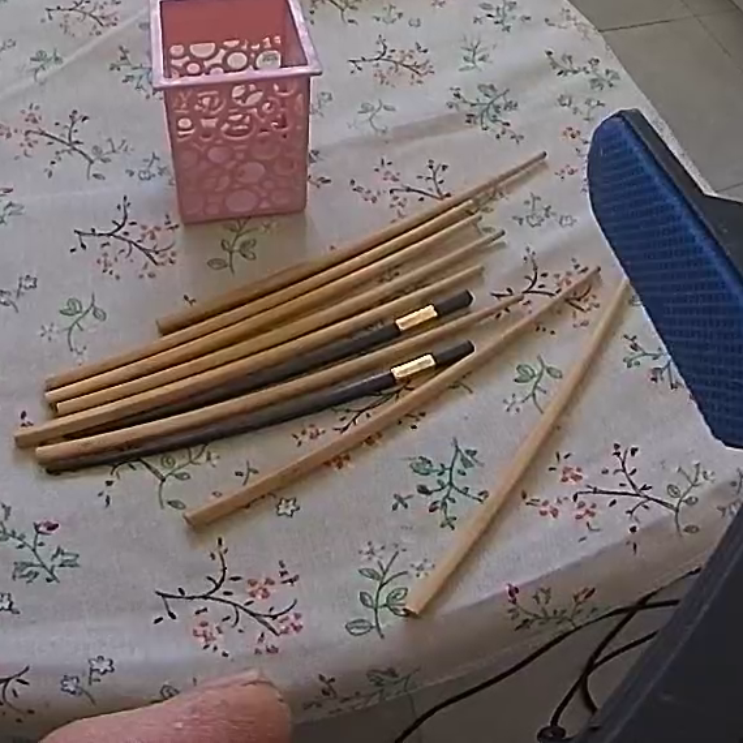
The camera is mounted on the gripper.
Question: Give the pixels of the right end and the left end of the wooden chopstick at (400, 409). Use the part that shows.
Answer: (596, 268) and (188, 525)

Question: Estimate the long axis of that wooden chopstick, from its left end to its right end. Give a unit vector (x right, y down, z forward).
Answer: (0.79, -0.50, 0.36)

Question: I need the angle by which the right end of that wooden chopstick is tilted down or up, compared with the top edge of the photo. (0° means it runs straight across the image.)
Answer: Up by 32°

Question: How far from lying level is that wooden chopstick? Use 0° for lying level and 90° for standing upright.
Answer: 1°

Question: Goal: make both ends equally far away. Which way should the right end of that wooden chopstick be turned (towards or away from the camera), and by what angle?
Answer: Turn it towards the camera by 23°

